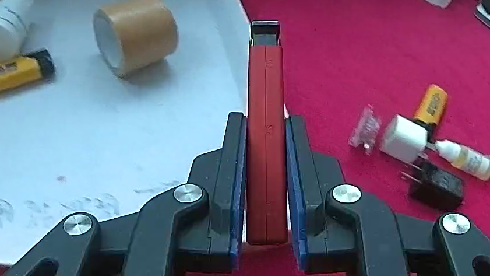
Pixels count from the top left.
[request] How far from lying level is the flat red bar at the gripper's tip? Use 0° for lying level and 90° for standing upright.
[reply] 15 deg
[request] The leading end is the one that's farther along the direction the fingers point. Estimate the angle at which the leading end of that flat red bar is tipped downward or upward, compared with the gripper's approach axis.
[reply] 38 deg up
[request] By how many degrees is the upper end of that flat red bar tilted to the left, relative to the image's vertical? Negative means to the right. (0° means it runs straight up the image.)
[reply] 1
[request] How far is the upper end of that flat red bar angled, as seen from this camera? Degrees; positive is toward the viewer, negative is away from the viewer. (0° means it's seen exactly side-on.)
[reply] -25
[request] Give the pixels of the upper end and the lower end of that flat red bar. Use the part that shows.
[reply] column 264, row 21 and column 266, row 245
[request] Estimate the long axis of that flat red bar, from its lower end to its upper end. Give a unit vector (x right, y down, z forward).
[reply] (0.02, -0.93, 0.37)
